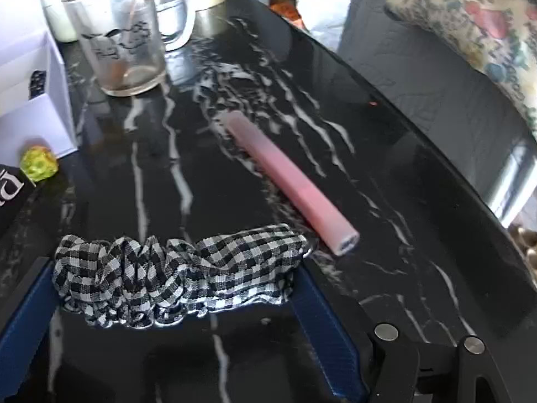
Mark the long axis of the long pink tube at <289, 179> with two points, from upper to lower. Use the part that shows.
<226, 111> and <350, 250>
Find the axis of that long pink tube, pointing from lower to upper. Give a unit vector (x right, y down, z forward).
(-0.51, -0.64, 0.57)
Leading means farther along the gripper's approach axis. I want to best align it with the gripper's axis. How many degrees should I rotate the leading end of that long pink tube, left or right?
turn it right by 21 degrees
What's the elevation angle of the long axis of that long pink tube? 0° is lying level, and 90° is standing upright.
1 degree
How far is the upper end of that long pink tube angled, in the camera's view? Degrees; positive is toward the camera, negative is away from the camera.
-38
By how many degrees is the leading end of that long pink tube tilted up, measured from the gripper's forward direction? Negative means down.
23
